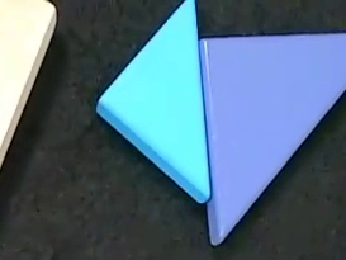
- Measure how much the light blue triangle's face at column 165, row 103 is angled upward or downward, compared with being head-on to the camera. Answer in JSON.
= {"direction": "up", "degrees": 20}
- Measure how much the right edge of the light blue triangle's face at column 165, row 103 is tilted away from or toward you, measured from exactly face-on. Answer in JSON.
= {"direction": "away", "degrees": 11}
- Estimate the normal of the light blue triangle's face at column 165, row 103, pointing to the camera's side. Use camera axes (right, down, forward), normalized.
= x=0.19, y=-0.29, z=-0.94
